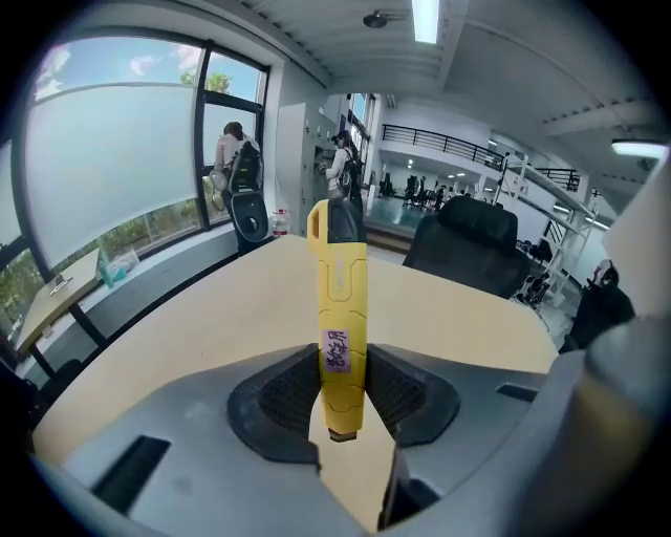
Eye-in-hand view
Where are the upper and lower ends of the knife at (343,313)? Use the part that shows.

(340,199) and (345,441)

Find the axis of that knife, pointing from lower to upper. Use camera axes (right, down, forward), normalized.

x=-0.02, y=-1.00, z=0.02

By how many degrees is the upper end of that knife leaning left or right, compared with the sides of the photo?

Left by 1 degree.

